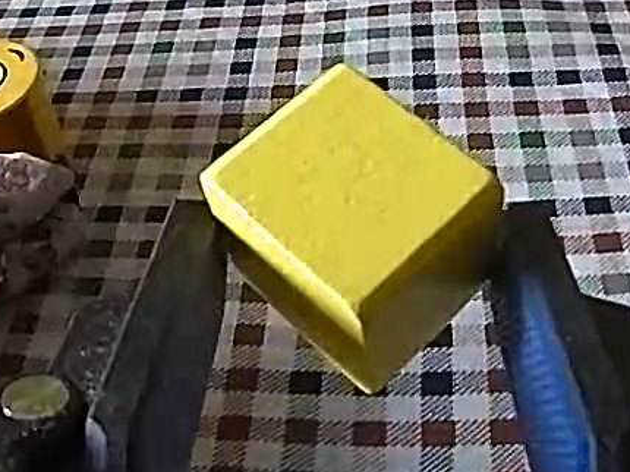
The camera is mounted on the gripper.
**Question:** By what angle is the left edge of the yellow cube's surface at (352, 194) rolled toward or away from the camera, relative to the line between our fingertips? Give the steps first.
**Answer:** Normal (right, down, forward): (-0.08, -0.44, -0.89)
Line between the fingertips: (1.00, 0.01, -0.04)
Result: 3 degrees away

